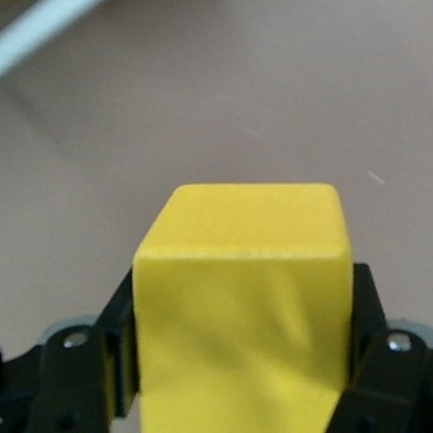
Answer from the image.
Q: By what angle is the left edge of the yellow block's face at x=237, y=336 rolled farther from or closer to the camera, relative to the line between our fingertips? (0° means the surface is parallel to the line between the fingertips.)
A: farther by 3°
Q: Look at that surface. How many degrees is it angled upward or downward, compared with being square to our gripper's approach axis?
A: up by 5°
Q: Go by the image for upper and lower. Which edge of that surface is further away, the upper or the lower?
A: lower
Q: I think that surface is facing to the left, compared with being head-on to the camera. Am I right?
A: yep
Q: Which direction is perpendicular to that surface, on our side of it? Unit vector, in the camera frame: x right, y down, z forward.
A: (-0.18, 0.25, -0.95)
